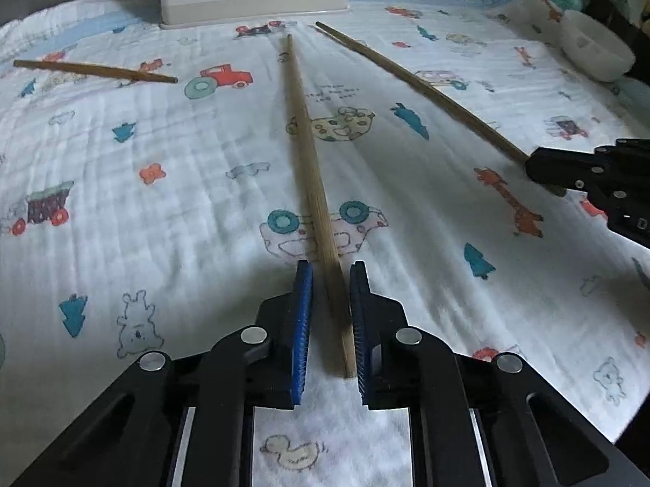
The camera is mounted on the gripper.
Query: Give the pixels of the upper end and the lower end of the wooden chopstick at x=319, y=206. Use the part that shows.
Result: x=286, y=35 and x=354, y=377
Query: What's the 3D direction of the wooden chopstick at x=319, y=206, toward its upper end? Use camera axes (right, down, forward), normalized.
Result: (-0.17, -0.87, 0.46)
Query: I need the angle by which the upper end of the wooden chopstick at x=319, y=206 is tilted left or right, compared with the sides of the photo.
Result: Left by 11 deg.
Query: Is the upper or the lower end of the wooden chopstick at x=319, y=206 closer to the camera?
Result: The lower end.
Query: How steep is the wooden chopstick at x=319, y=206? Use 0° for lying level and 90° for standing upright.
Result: 0 deg.
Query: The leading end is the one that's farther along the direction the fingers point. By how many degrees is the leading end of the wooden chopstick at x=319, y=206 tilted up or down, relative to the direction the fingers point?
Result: Up by 37 deg.
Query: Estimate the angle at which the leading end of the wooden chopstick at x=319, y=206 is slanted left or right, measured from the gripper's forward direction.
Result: Left by 13 deg.
